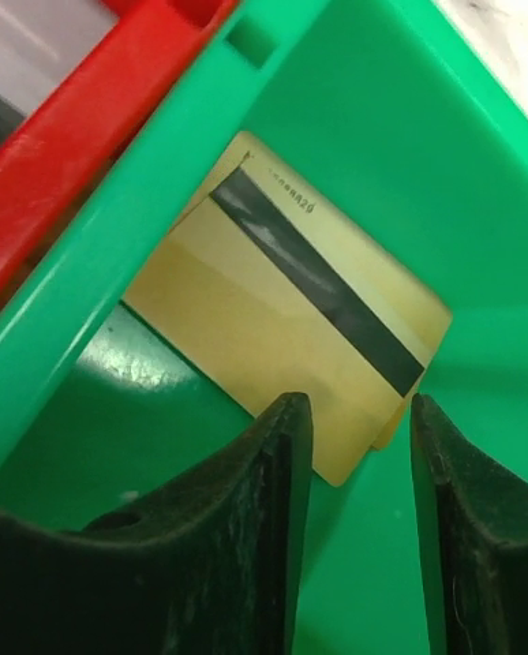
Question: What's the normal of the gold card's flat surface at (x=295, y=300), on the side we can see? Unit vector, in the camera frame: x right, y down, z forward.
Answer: (0.36, 0.01, -0.93)

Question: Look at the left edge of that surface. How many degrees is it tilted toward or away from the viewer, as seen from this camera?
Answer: 24 degrees toward the viewer

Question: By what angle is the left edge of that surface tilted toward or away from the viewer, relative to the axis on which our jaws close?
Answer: 33 degrees toward the viewer

